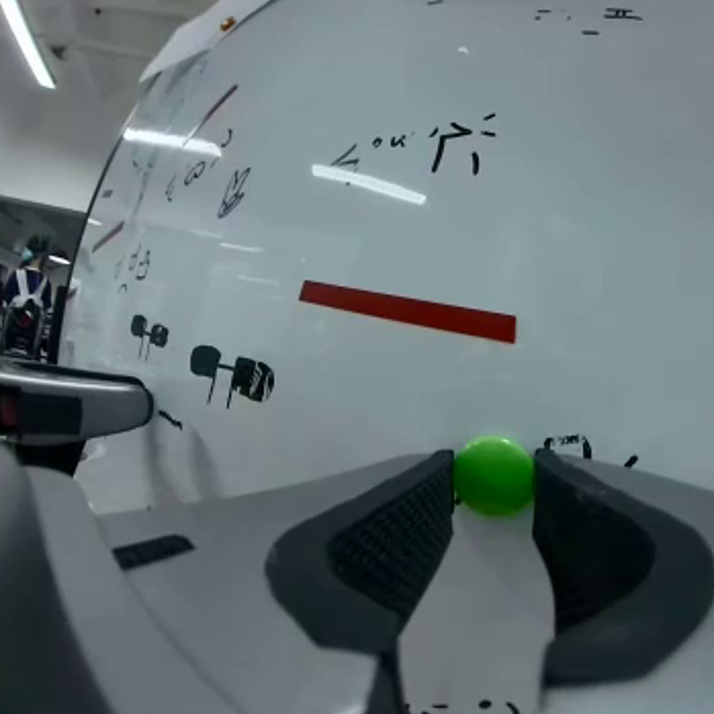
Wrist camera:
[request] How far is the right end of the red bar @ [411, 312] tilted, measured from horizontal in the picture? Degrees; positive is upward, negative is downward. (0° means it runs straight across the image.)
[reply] -10
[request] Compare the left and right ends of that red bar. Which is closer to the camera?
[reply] Right.
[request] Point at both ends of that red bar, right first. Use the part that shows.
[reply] [516, 330] and [301, 290]
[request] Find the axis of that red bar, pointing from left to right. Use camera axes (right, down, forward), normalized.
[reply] (0.80, 0.22, -0.56)
